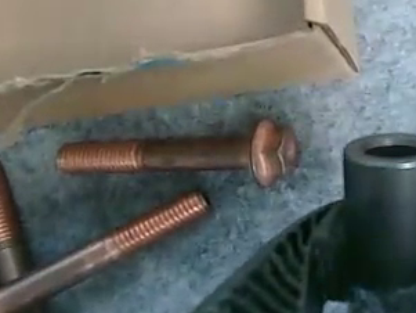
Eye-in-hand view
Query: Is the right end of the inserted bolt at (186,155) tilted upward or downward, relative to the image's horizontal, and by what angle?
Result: 2 degrees up
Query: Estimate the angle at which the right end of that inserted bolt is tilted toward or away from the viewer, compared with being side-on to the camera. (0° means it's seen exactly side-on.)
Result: 32 degrees toward
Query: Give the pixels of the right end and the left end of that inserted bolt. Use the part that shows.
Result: (299,151) and (57,160)
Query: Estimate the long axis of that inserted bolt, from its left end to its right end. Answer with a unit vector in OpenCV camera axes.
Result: (0.87, -0.02, -0.50)
